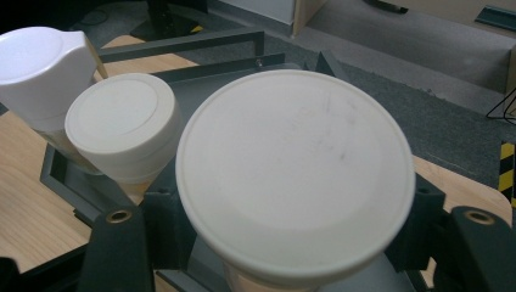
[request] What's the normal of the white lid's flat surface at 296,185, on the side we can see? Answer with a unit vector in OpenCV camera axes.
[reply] [-0.03, -0.54, -0.84]
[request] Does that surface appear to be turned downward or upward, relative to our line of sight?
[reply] up
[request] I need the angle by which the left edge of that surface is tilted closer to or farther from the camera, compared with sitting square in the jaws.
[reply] 2 degrees farther
